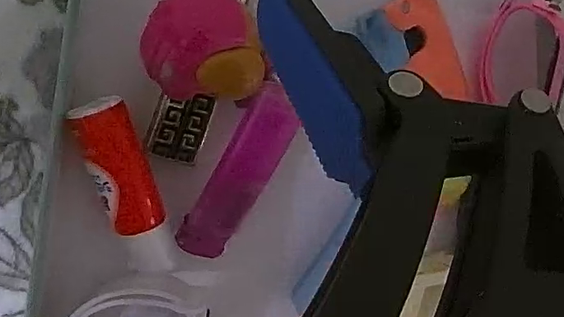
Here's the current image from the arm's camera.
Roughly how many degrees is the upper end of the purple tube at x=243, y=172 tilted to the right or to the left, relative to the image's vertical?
Right by 29°.

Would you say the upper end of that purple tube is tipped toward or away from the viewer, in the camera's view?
Toward.

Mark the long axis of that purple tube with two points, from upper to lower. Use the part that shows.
x=286, y=84 and x=193, y=255

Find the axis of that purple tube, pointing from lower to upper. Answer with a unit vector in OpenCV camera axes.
x=0.38, y=-0.80, z=-0.46

